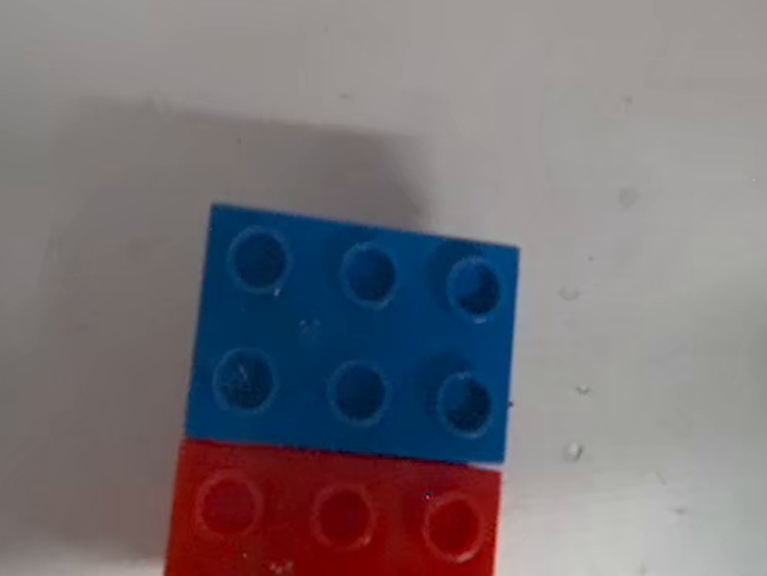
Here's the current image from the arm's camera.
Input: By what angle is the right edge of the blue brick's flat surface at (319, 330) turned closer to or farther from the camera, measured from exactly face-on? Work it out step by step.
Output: Normal (right, down, forward): (0.14, -0.11, -0.98)
Result: 5 deg farther
